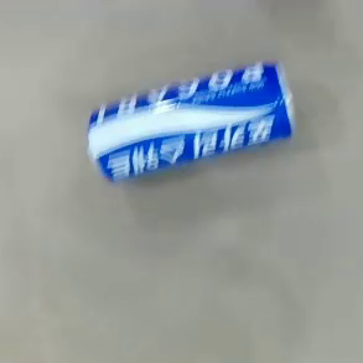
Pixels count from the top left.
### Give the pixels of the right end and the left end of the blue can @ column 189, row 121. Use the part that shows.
column 291, row 97 and column 89, row 152

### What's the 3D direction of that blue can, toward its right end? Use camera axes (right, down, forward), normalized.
(0.95, -0.25, -0.21)

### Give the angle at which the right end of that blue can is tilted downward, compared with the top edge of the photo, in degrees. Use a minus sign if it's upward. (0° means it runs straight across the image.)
-15

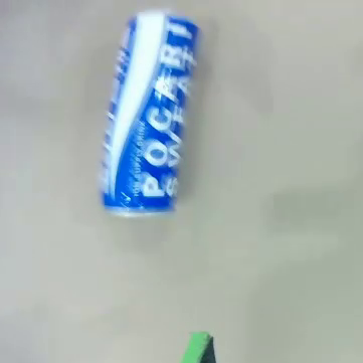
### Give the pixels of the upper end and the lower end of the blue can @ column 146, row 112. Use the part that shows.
column 165, row 11 and column 138, row 214

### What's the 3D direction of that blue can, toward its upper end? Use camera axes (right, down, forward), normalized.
(0.07, -1.00, -0.07)

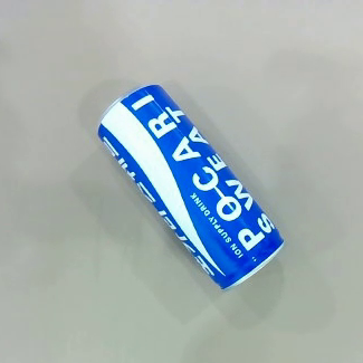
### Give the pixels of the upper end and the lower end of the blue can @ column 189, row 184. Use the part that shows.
column 122, row 96 and column 255, row 273

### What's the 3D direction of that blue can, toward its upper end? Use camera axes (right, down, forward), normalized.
(-0.59, -0.79, 0.14)

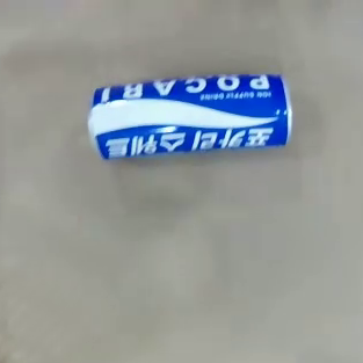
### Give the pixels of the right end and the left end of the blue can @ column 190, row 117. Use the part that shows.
column 291, row 115 and column 88, row 125

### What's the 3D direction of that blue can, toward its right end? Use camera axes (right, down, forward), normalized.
(1.00, -0.04, -0.07)

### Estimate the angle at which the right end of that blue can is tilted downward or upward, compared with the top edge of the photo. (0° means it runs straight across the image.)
Up by 3°.

